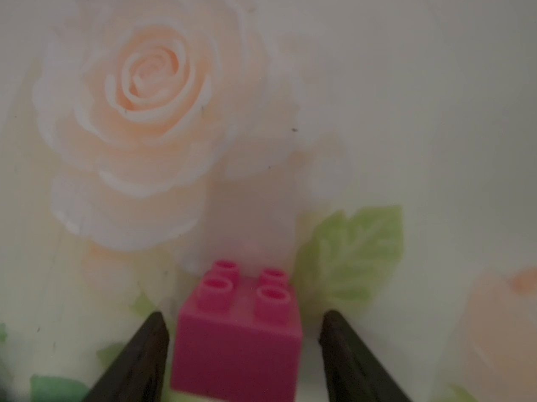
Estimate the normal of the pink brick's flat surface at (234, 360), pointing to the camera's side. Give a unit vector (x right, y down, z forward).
[-0.05, 0.03, -1.00]
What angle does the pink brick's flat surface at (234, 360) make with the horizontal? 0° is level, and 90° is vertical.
6 deg.
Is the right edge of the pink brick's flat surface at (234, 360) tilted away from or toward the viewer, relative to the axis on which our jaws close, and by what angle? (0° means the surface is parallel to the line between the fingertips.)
8 deg toward.
